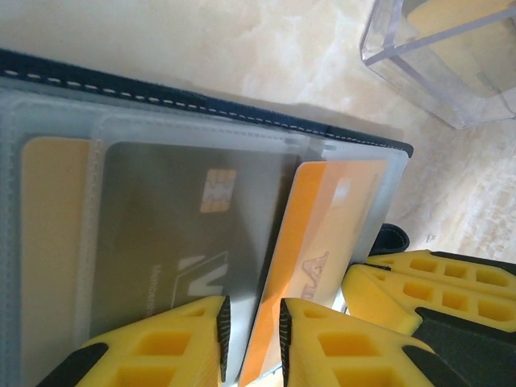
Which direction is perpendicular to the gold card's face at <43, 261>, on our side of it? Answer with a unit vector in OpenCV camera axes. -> x=0.53, y=0.31, z=-0.79
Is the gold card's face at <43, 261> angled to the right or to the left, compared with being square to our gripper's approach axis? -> right
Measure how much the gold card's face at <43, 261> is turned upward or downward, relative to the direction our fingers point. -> up by 4 degrees
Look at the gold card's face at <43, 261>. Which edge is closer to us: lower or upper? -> upper
